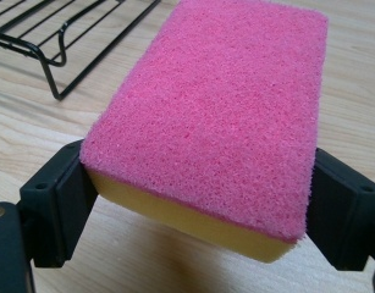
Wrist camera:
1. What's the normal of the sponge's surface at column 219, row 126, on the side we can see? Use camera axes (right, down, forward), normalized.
x=0.04, y=-0.51, z=-0.86
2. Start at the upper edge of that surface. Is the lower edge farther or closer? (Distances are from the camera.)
closer
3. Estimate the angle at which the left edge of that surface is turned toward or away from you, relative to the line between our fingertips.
away by 2 deg
